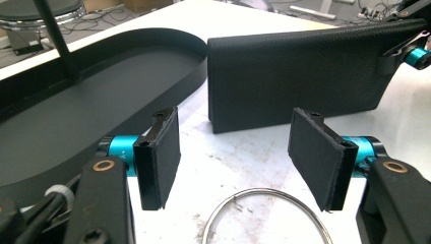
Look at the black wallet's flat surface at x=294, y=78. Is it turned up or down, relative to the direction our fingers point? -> Down.
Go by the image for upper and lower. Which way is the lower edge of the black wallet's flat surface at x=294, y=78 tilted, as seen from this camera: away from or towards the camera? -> Away from the camera.
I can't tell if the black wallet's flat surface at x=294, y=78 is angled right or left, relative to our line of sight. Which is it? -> Right.
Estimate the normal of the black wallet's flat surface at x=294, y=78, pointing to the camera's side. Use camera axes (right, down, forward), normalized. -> [0.19, 0.62, -0.76]
